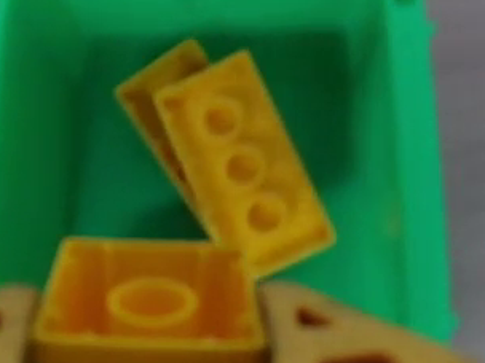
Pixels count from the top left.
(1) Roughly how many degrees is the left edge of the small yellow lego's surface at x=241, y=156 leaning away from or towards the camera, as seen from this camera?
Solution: Away by 8°
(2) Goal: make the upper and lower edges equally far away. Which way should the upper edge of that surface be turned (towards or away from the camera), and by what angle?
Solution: Turn it towards the camera by 8°
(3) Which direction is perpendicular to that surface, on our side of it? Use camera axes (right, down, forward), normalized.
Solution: x=-0.13, y=-0.11, z=-0.99
